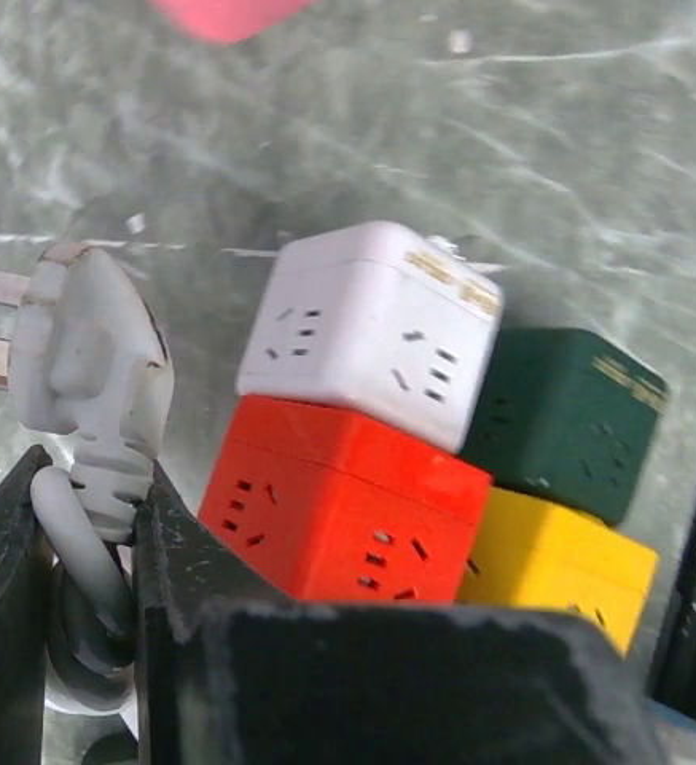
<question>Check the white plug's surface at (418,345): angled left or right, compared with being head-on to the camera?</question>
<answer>Right</answer>
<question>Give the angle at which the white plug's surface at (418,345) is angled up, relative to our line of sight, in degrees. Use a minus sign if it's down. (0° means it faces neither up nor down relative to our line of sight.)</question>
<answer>5</answer>
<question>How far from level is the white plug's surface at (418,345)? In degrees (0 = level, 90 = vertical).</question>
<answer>24 deg</answer>
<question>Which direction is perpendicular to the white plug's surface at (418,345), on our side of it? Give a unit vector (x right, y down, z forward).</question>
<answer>(0.55, -0.02, -0.84)</answer>
